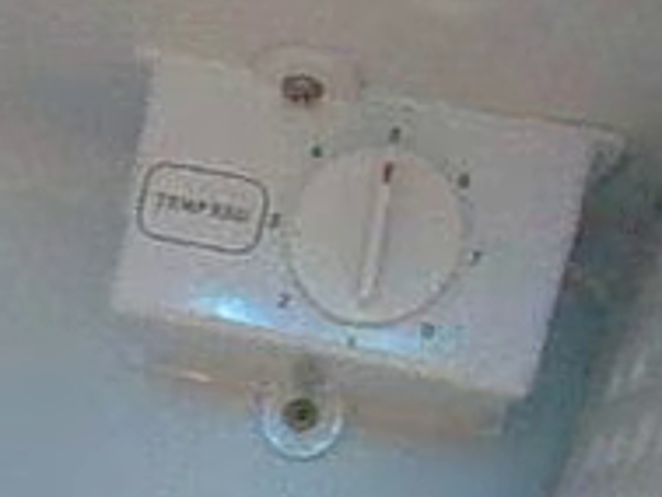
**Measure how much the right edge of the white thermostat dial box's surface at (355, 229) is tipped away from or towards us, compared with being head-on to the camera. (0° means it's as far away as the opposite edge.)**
Towards by 1°

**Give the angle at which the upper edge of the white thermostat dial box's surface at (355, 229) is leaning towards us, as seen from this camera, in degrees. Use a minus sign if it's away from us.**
-5

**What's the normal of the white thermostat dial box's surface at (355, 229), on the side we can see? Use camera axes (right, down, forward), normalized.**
(-0.03, -0.07, -1.00)

